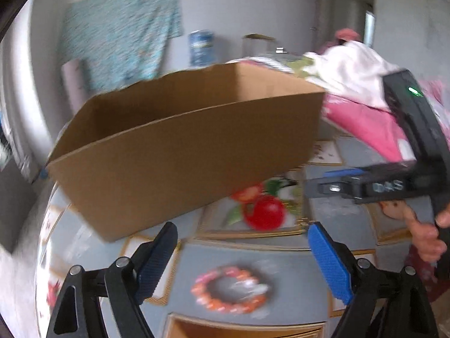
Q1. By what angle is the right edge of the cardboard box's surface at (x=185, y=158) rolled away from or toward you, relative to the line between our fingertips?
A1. 29 deg away from me.

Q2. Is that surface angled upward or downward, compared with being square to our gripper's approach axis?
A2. Downward.

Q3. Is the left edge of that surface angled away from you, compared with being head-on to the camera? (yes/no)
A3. No.

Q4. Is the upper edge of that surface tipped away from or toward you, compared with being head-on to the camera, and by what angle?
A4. 35 deg toward me.

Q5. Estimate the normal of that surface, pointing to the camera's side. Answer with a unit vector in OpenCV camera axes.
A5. x=0.43, y=0.60, z=-0.67

